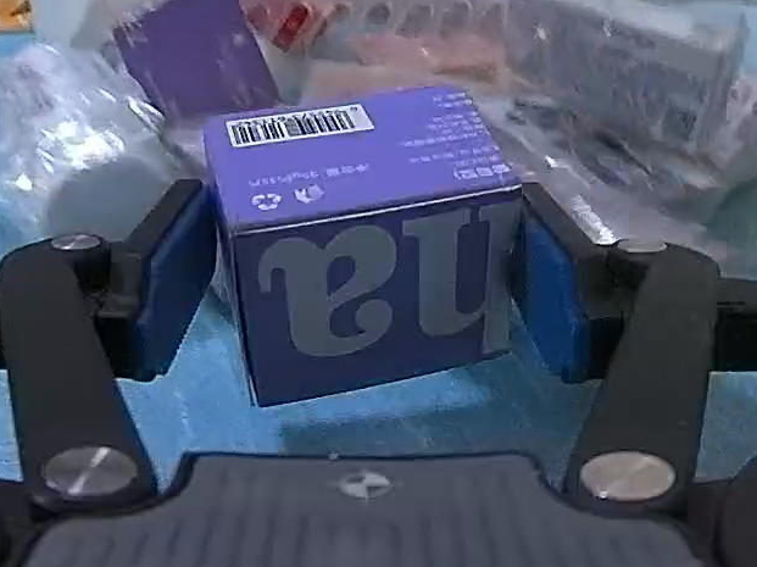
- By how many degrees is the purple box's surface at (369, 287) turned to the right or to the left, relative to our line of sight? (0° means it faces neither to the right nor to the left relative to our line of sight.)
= To the right by 15 deg.
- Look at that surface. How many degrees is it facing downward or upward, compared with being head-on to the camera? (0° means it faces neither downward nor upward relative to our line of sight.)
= Downward by 32 deg.
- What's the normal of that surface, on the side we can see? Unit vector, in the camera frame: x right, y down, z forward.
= [0.24, 0.51, -0.83]
